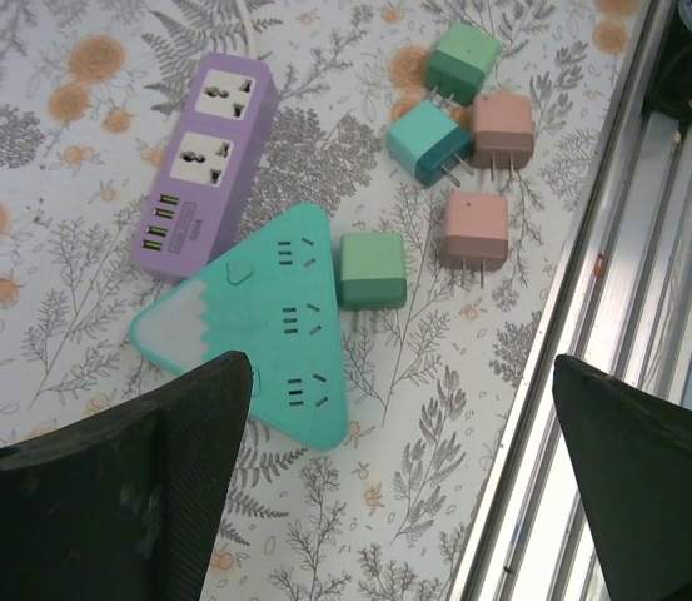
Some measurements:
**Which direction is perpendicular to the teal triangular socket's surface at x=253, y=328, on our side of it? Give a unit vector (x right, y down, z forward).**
[0.13, -0.26, -0.96]

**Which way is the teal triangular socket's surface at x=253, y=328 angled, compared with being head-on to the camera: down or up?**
Up

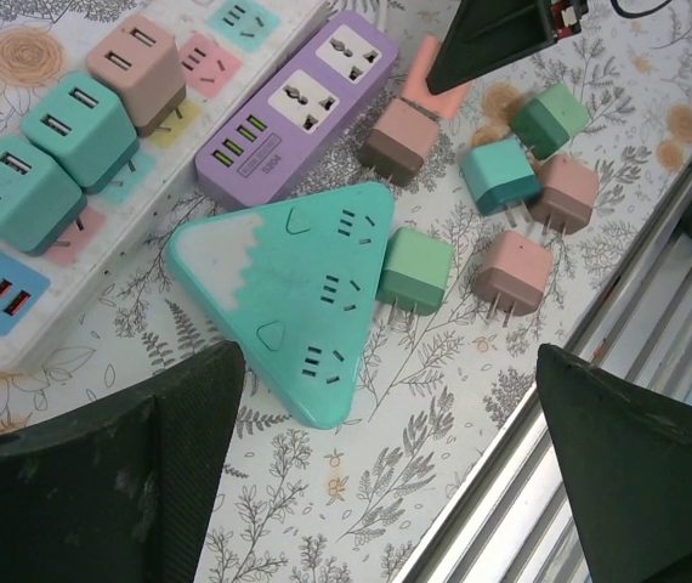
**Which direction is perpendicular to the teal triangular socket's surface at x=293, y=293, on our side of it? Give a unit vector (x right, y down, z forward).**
[0.36, -0.16, -0.92]

